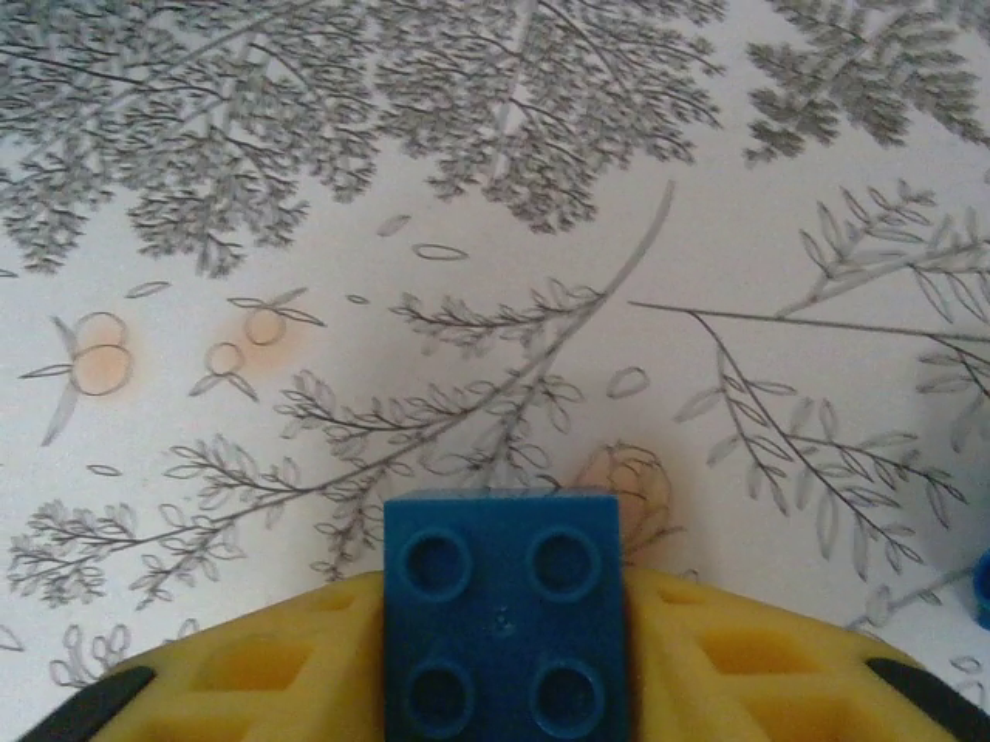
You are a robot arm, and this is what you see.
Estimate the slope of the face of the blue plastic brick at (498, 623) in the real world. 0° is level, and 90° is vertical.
1°
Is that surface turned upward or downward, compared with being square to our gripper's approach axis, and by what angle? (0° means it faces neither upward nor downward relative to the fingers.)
Upward by 31°
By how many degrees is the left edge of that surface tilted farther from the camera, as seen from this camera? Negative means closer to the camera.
4
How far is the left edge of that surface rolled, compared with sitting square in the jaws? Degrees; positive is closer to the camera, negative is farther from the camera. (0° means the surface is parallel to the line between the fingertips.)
-4
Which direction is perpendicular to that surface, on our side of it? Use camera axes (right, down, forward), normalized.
[-0.07, -0.10, -0.99]
